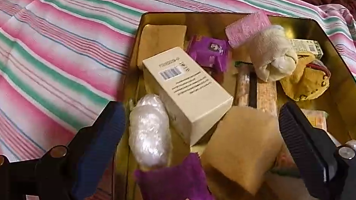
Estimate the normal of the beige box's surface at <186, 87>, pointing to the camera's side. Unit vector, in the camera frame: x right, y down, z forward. x=0.00, y=-0.61, z=-0.79
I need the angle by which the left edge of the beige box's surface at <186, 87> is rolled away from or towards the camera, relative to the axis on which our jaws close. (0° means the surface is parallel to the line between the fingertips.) 3 degrees towards.
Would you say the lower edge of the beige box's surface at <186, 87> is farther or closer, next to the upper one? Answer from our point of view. Closer.
